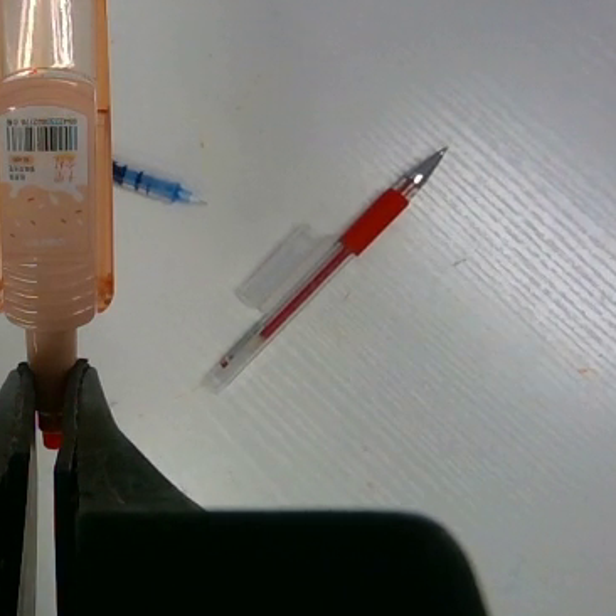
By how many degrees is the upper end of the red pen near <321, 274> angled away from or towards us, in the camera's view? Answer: towards by 1°
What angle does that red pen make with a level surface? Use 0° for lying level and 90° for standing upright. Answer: 4°
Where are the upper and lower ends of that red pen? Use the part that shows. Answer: <446, 148> and <209, 386>
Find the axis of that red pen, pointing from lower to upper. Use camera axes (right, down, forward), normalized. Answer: (0.69, -0.72, -0.06)
